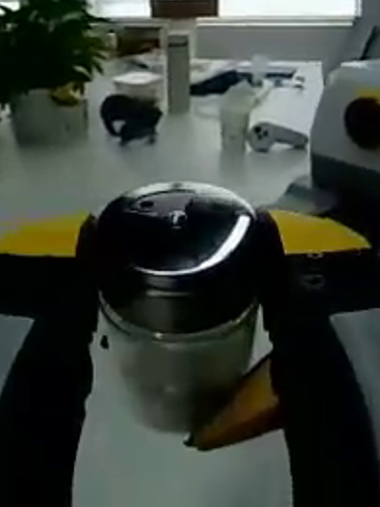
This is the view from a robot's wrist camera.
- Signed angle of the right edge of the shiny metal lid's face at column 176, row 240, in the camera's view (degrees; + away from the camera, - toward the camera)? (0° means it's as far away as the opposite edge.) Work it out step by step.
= Normal (right, down, forward): [-0.01, -0.72, -0.70]
Result: -2
